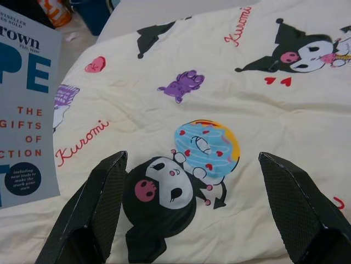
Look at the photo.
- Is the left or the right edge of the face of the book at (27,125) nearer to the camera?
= The left edge.
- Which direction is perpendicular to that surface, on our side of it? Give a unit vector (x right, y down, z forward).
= (0.82, -0.03, -0.58)
